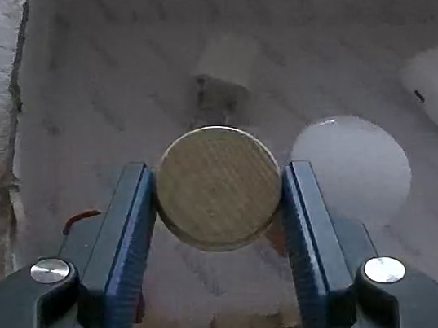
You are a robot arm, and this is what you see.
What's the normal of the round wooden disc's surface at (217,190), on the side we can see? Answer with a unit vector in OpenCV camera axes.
(-0.03, -0.37, -0.93)
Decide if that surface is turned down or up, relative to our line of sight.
up
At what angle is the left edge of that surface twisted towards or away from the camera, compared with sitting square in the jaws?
2° away from the camera
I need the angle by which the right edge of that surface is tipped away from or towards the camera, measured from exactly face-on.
2° towards the camera
